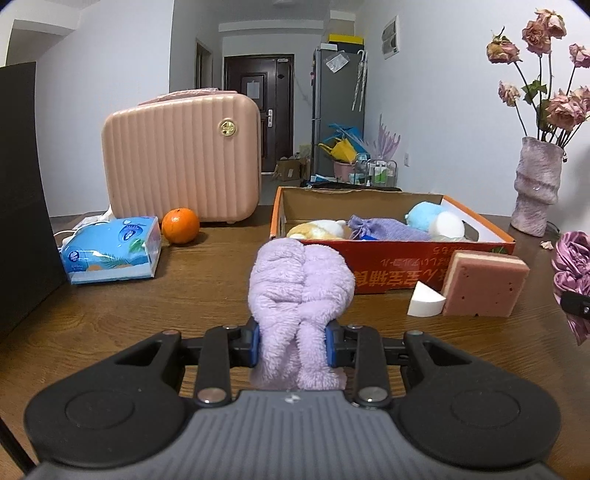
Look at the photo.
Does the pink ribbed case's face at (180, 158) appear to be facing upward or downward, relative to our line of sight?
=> down
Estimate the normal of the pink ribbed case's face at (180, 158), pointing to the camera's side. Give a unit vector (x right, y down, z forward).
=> x=0.07, y=0.41, z=-0.91
